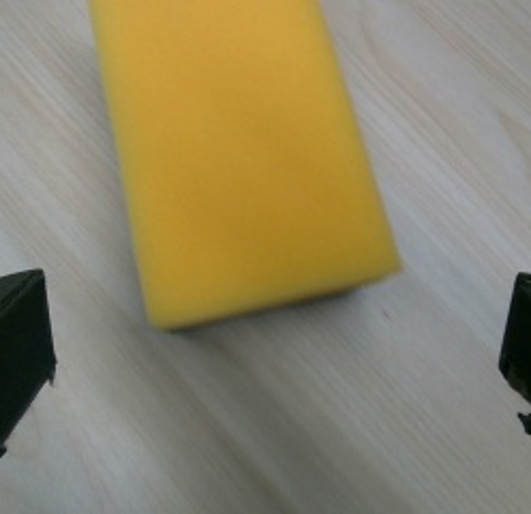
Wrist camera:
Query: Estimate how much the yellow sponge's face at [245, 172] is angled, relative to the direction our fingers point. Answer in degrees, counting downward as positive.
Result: -28
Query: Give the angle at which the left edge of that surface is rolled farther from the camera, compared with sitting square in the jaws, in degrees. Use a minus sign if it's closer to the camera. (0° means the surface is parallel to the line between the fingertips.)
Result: -2
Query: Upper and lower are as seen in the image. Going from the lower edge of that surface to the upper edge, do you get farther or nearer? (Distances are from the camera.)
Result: farther
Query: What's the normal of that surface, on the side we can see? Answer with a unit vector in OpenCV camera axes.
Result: [0.10, -0.17, -0.98]
